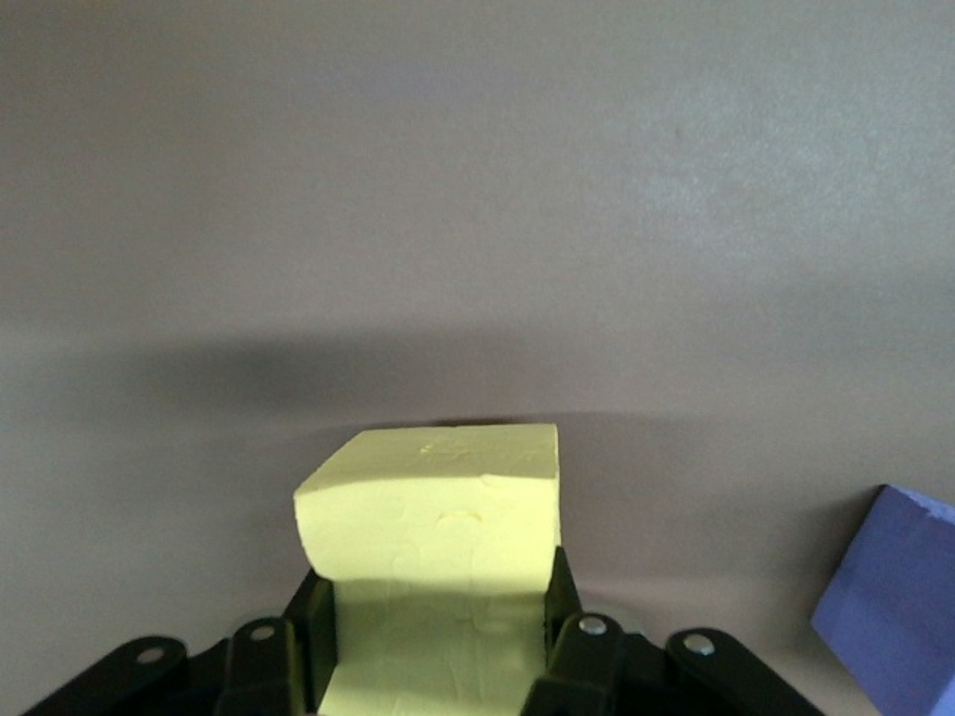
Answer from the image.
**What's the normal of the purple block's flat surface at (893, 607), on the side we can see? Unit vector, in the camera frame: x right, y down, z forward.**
x=-0.93, y=-0.37, z=0.05

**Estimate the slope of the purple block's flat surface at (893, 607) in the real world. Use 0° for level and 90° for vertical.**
90 deg

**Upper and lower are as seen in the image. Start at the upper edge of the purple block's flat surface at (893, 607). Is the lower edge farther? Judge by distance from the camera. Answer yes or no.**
no

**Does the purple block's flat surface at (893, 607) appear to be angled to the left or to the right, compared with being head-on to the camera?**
left

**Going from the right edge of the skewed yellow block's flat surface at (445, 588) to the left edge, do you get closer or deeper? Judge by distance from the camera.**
deeper

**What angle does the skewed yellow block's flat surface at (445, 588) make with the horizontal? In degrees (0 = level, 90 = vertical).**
3 deg

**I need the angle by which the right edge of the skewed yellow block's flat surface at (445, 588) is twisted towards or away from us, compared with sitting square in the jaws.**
towards by 5 deg

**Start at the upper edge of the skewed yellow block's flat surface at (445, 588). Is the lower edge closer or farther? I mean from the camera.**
farther

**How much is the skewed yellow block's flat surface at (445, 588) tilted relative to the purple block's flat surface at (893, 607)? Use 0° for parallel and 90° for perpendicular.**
90 deg

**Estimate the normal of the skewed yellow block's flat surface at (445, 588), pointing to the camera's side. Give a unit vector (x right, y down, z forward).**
x=-0.08, y=0.09, z=-0.99

